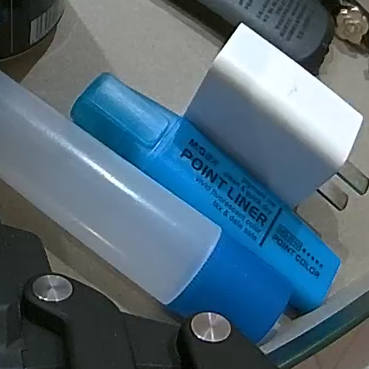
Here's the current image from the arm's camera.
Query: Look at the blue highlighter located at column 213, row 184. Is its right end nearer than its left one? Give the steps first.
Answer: Ends: right column 336, row 280; left column 84, row 89
Axis, left to right (right, down, forward): (0.80, 0.59, 0.09)
Result: Nope.
